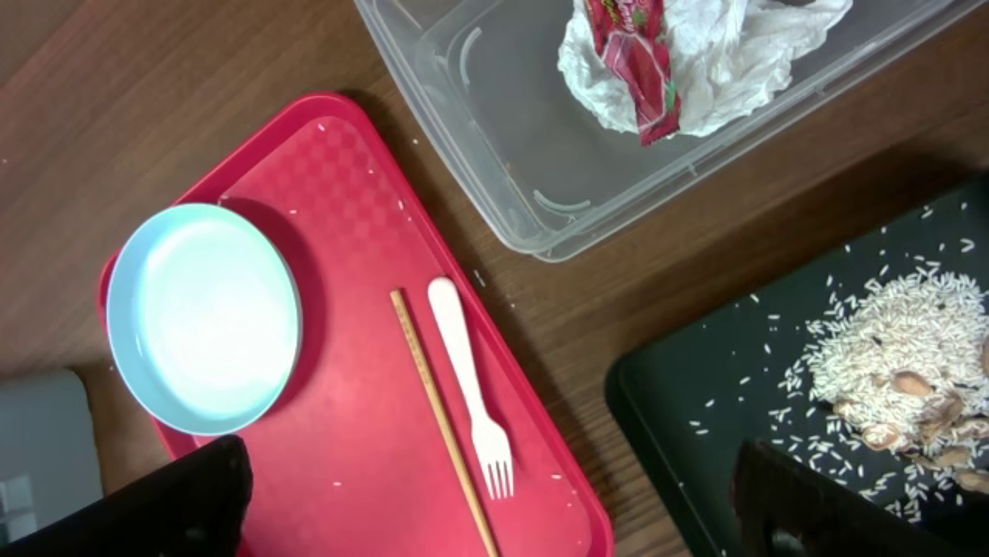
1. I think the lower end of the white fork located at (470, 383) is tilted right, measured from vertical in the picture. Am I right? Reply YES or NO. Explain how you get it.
Ends: lower (505, 497); upper (437, 278)
Result: YES
